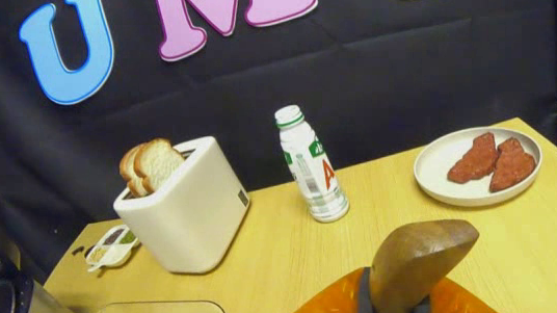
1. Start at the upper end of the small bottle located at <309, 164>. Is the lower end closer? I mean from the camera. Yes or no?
No
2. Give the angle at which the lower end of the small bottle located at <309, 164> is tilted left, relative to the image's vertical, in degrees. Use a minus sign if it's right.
-25
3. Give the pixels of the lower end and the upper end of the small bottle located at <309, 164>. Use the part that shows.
<336, 220> and <284, 106>
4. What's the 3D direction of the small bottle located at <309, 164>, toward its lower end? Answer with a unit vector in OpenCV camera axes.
(0.38, 0.88, 0.28)
